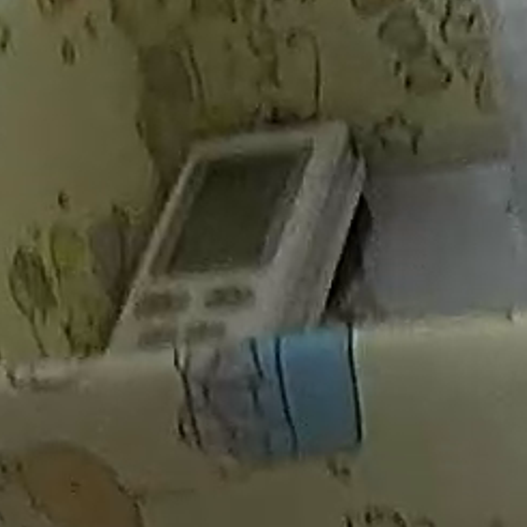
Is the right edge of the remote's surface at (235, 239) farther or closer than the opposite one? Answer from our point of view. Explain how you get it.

Normal (right, down, forward): (-0.42, -0.66, -0.62)
Result: closer

